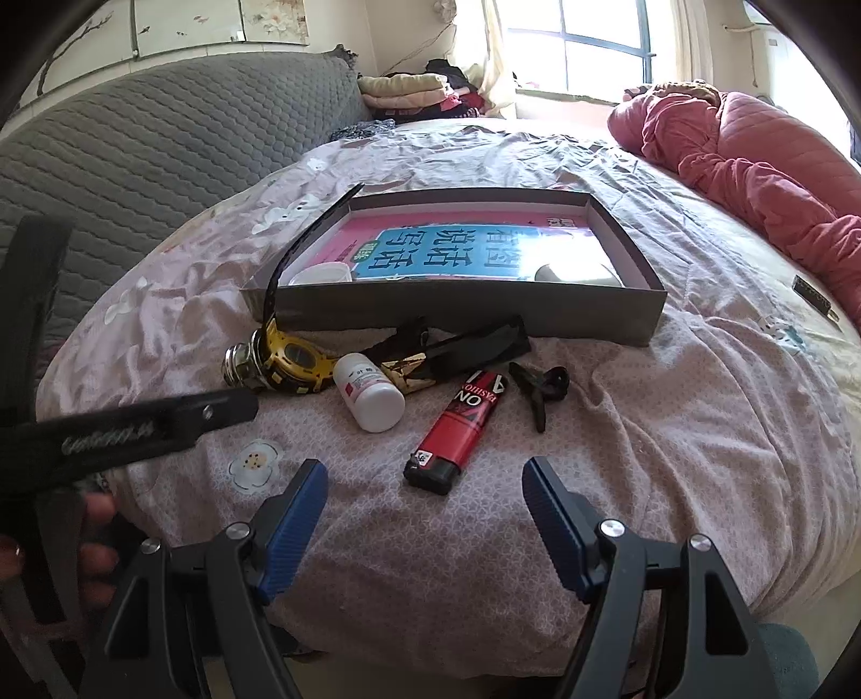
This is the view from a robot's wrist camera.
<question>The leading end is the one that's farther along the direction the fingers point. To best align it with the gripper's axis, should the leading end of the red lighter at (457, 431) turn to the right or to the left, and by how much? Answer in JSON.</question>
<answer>{"turn": "left", "degrees": 31}</answer>
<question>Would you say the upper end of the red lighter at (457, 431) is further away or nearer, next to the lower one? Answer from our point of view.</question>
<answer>further away</answer>
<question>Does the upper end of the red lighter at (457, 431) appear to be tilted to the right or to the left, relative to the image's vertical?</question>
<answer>right</answer>
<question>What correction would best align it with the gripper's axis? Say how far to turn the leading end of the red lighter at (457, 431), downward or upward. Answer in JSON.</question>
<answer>{"turn": "down", "degrees": 27}</answer>
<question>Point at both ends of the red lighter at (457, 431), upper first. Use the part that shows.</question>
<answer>(492, 369) and (420, 491)</answer>
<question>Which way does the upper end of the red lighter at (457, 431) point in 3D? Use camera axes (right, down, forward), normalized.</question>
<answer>x=0.46, y=-0.53, z=0.71</answer>
